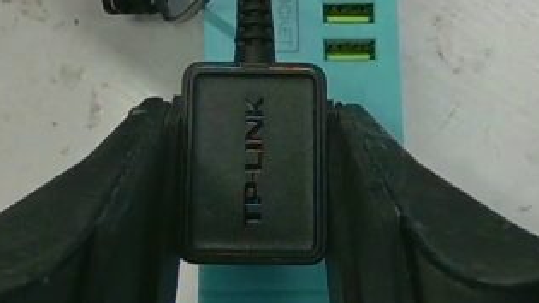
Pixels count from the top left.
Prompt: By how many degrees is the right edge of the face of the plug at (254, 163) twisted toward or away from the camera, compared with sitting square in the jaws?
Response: 0 degrees

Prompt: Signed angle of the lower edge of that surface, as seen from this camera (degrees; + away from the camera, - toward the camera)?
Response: -7

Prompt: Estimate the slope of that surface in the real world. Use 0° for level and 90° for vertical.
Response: 7 degrees

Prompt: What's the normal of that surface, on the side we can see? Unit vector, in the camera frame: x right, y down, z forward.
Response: x=0.01, y=-0.13, z=-0.99

